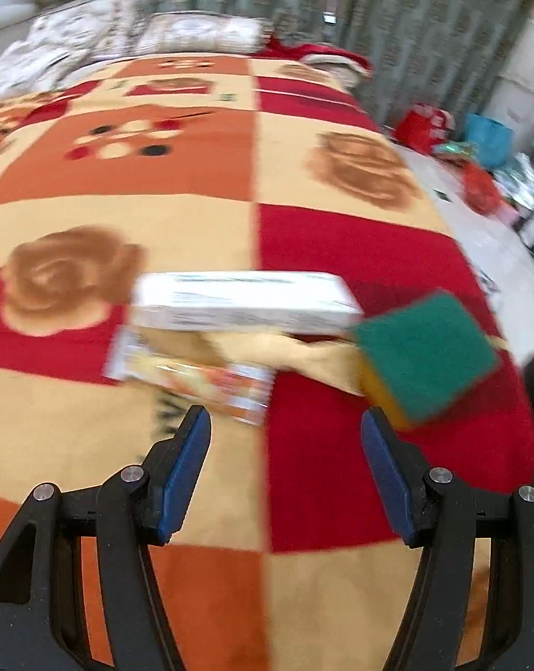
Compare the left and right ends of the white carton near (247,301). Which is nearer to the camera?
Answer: left
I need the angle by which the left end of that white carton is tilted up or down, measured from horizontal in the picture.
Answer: 0°
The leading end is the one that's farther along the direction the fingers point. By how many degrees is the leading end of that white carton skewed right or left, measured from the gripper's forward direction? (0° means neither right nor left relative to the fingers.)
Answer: 75° right
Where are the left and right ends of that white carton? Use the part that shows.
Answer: (132,302) and (362,303)
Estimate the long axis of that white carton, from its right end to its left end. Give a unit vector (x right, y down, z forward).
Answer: (-0.98, 0.01, -0.21)
